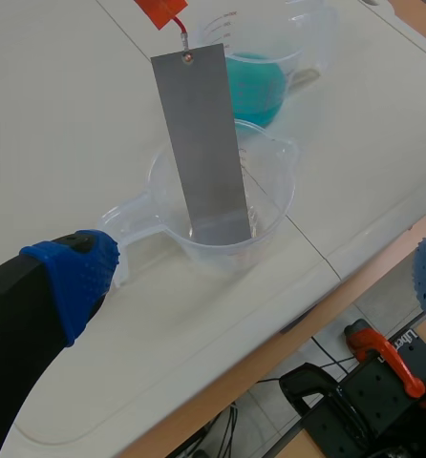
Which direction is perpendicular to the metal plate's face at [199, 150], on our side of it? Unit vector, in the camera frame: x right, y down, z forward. x=0.13, y=0.56, z=-0.82
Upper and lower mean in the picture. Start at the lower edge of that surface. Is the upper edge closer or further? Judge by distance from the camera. closer
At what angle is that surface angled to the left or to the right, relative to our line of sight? 6 deg to the right
